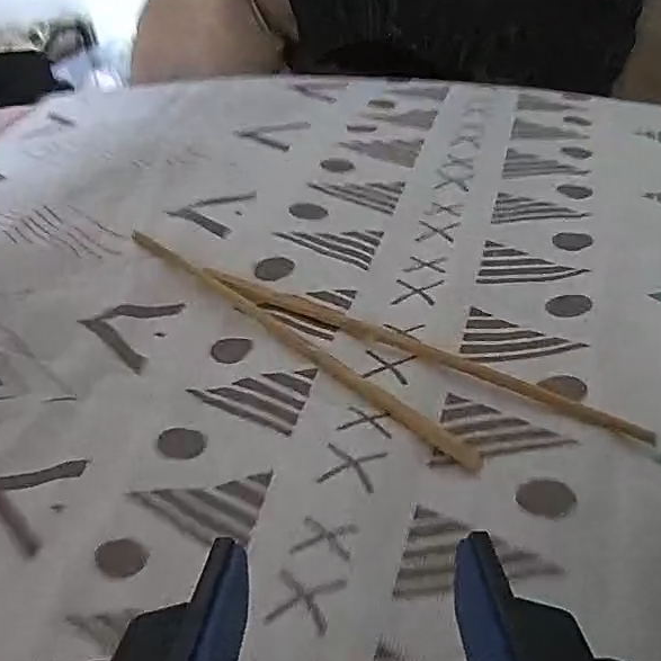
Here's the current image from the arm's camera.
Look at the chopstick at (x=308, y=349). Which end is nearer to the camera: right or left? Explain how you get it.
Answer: Ends: left (x=135, y=229); right (x=480, y=468)
Axis, right to left (right, down, forward): [-0.68, -0.45, 0.58]
Result: Right.
